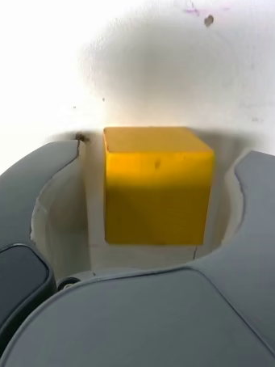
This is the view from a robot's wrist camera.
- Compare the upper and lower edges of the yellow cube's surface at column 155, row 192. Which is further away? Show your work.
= Normal (right, down, forward): (0.13, 0.35, -0.93)
Result: lower
